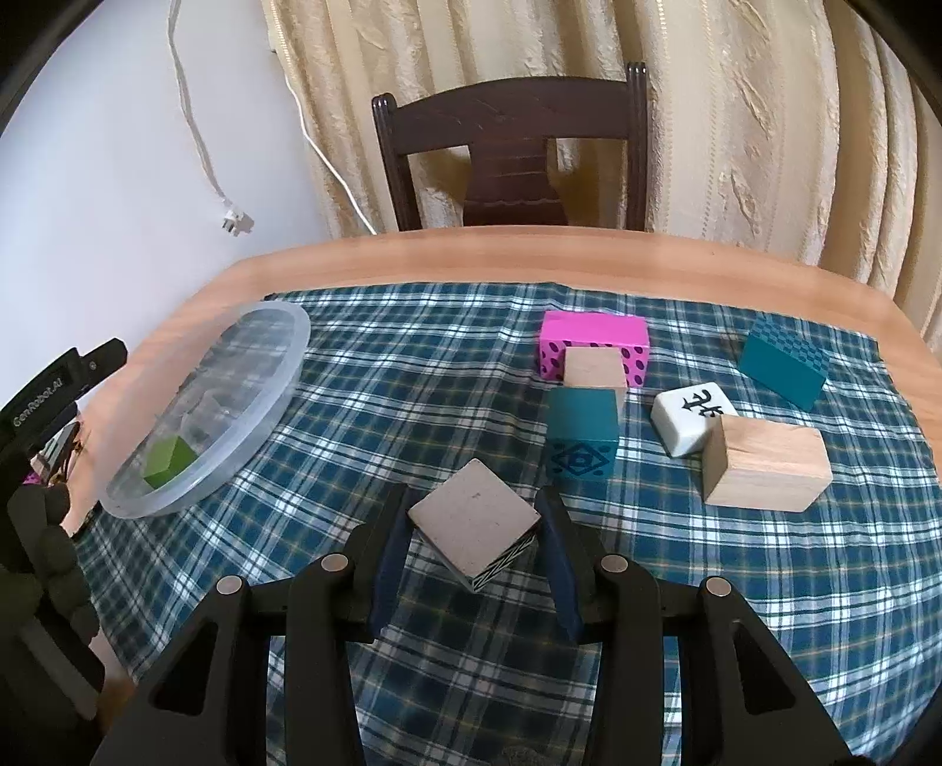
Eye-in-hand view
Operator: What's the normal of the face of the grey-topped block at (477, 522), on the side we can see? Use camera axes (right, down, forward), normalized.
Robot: (-0.05, -0.60, -0.80)
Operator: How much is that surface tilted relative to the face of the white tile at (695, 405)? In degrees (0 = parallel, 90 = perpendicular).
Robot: 12°
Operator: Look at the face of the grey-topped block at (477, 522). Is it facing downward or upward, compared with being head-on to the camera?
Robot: Upward
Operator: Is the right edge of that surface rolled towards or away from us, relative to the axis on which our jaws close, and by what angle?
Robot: Towards us by 3°
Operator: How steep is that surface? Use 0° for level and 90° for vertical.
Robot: 13°
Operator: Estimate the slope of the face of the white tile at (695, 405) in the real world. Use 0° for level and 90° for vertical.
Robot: 1°
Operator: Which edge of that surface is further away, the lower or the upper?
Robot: The upper edge
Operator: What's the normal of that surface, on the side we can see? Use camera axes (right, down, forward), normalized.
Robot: (-0.16, -0.73, -0.66)
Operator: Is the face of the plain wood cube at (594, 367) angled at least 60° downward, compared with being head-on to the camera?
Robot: No
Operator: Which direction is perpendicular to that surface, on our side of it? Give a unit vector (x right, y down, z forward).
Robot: (-0.14, -0.74, -0.66)
